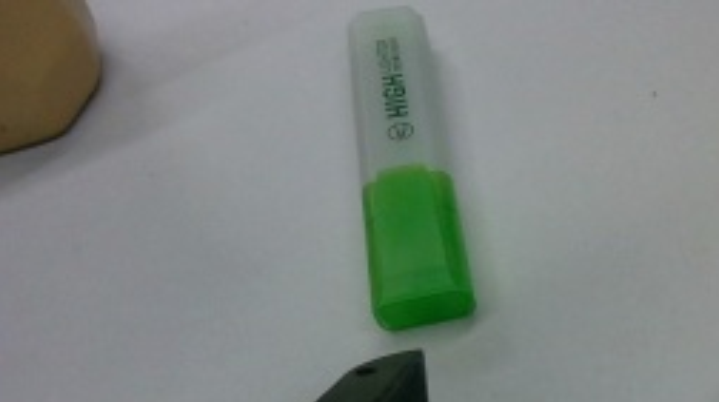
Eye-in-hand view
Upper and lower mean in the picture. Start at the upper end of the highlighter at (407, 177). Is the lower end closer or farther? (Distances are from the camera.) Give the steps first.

Ends: lower (424, 326); upper (389, 9)
Axis, upper to lower (right, down, forward): [0.01, 0.70, -0.71]
Result: Closer

